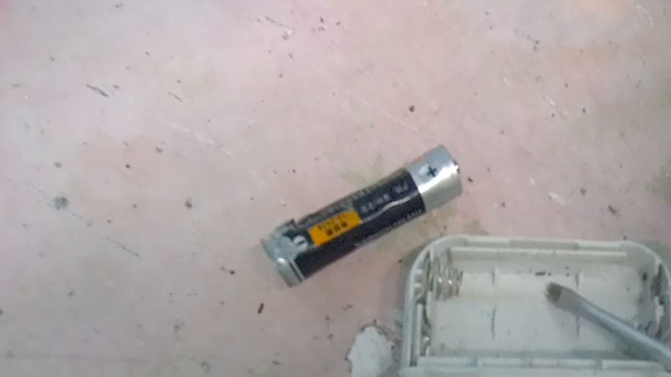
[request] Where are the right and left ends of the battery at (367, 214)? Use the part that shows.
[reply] (459, 167) and (272, 262)
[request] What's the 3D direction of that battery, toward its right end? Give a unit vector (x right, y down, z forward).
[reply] [0.89, -0.45, 0.08]
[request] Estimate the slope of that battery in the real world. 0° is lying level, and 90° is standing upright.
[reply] 2°.
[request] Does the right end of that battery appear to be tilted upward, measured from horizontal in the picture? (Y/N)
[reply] Y
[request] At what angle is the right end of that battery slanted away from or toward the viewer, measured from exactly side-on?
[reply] 6° away from the viewer.
